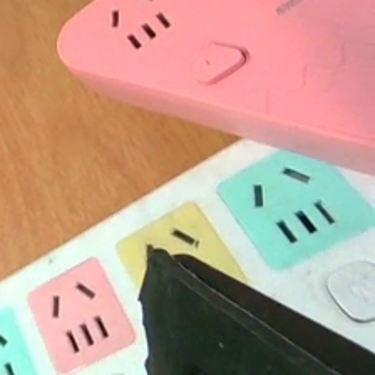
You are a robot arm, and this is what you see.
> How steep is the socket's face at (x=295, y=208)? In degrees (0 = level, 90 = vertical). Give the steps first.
Normal (right, down, forward): [-0.32, -0.26, -0.91]
Up: [-0.33, -0.28, -0.90]
Result: 1°
